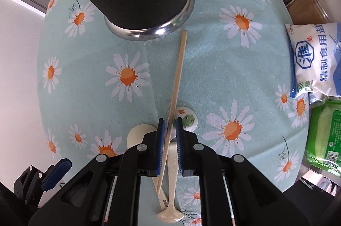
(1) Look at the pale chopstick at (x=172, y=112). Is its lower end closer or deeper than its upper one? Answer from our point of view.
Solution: deeper
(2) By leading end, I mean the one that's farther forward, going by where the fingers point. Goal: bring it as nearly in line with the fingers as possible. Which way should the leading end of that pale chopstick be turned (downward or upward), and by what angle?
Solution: turn it down by 73°
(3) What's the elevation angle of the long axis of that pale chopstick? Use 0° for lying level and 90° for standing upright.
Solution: 3°
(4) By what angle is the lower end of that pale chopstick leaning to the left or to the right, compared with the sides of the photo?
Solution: left by 9°
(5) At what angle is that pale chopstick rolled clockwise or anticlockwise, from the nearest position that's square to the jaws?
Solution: clockwise by 9°
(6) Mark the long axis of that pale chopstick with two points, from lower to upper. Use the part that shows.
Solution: (x=158, y=194) and (x=184, y=30)
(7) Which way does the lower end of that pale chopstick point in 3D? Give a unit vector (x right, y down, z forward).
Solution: (-0.16, 0.98, 0.13)
